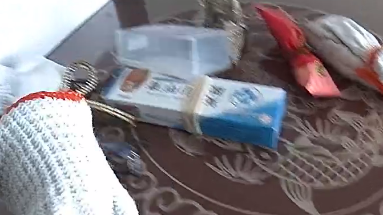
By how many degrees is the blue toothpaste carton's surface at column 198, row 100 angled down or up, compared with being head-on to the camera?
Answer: 44° up
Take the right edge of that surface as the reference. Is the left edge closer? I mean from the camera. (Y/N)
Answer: N
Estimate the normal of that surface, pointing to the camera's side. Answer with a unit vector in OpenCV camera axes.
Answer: (-0.15, -0.67, -0.72)
